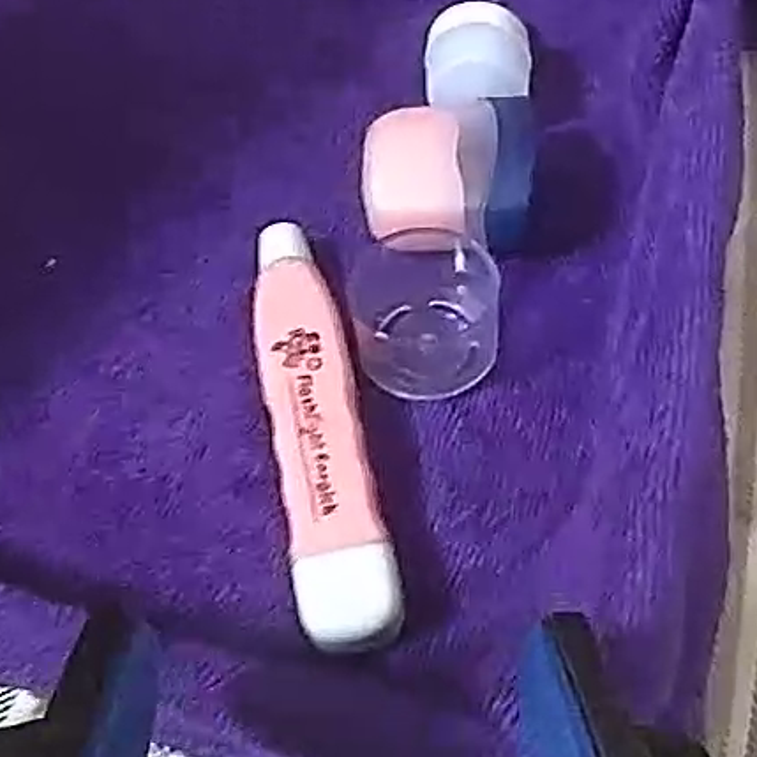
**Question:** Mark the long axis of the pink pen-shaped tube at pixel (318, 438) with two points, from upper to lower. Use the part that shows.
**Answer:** (273, 224) and (364, 651)

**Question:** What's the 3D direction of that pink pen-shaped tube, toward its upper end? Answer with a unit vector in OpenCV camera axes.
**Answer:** (-0.21, -0.79, 0.57)

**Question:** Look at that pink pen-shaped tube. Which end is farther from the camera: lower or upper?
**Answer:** Upper

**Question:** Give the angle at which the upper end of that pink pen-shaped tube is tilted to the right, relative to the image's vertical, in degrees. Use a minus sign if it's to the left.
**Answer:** -12

